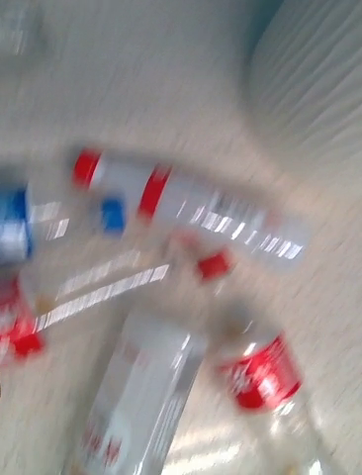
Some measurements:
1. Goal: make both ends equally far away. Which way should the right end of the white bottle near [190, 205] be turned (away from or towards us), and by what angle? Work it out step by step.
Ends: right [304, 250]; left [76, 160]
Axis, left to right (right, down, forward): x=0.93, y=0.36, z=0.02
Result: turn it towards us by 1 degree
